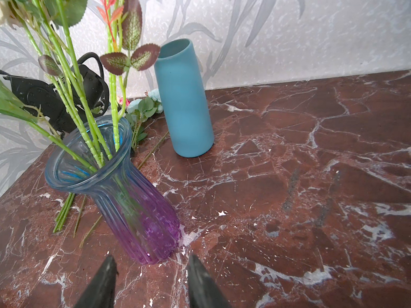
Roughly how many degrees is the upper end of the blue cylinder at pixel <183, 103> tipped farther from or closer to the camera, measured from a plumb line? farther by 2 degrees
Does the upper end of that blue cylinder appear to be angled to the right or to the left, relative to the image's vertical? left
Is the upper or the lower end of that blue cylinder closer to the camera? upper
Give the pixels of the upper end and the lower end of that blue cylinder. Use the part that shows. <168, 42> and <197, 156>
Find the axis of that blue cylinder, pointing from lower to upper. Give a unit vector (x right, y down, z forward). [-0.16, -0.71, -0.69]
